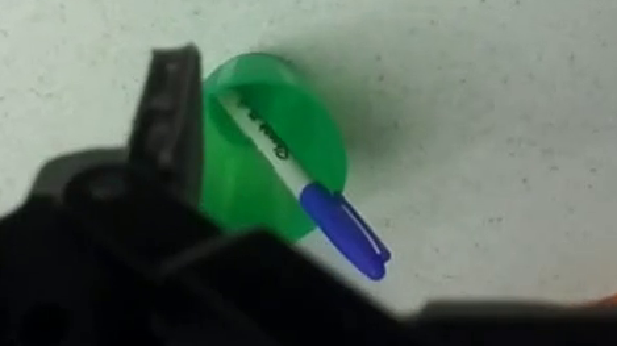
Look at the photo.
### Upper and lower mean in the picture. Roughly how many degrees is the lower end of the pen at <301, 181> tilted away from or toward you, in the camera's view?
36 degrees toward.

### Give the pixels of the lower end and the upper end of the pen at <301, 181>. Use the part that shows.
<385, 274> and <222, 93>

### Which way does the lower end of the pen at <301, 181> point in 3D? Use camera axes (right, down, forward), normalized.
[0.56, 0.60, -0.58]

